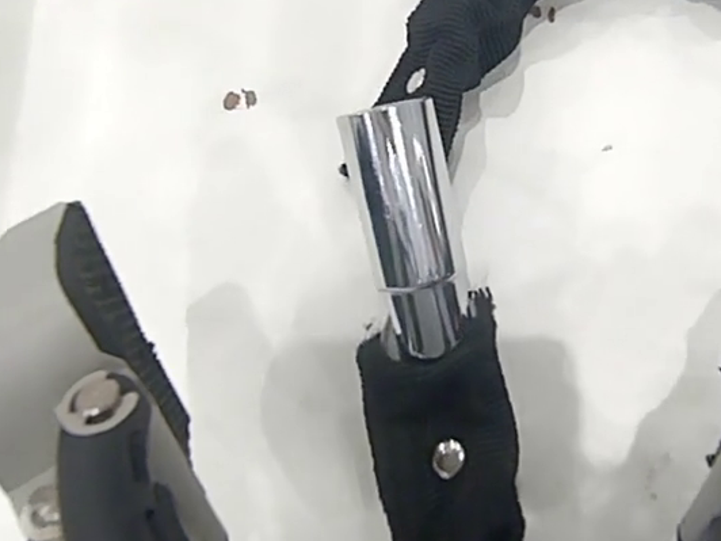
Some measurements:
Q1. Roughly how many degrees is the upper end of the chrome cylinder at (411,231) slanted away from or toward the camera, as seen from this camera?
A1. Toward the camera by 3°.

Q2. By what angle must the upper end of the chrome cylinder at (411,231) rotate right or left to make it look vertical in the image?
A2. Turn it right by 11°.

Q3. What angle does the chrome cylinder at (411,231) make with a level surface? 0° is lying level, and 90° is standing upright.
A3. 20°.

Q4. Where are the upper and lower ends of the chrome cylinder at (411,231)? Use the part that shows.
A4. (387,104) and (436,357)

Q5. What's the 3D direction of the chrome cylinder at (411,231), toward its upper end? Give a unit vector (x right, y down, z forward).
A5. (-0.20, -0.98, -0.09)

